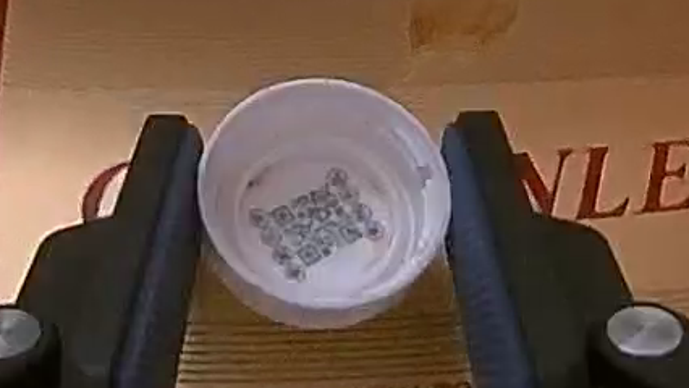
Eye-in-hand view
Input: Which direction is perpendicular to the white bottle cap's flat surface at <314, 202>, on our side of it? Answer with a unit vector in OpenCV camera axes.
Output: (0.10, -0.09, -0.99)
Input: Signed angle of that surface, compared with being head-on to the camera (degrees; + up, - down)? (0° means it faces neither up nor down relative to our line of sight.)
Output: 5
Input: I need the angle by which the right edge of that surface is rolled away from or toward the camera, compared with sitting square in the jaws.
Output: 4° away.
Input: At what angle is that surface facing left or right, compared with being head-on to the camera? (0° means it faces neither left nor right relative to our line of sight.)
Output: 4° right.
